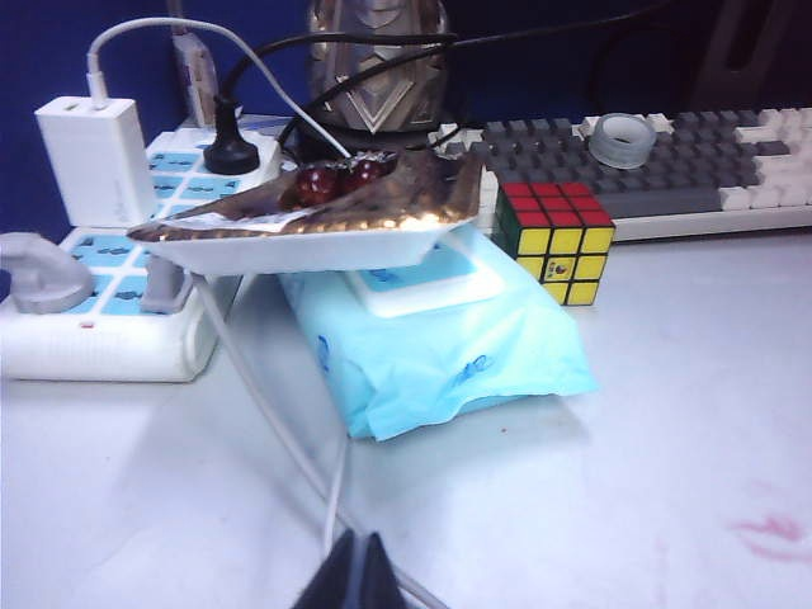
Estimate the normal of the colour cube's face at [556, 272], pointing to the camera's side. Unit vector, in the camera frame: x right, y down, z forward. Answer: (0.03, 0.61, -0.79)
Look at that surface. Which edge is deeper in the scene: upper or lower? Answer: The lower edge
